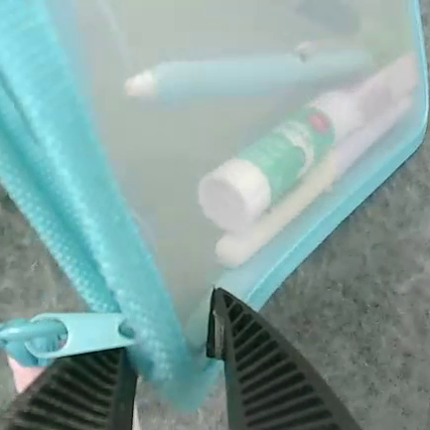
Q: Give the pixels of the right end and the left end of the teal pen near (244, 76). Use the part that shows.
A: (370, 59) and (125, 91)
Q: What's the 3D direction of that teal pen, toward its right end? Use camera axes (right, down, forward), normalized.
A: x=0.84, y=-0.25, z=0.49
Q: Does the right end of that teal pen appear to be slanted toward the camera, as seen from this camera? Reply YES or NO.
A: NO
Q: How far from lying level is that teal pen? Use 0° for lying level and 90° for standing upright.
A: 17°
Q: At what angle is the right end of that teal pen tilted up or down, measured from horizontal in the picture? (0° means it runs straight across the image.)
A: 8° up
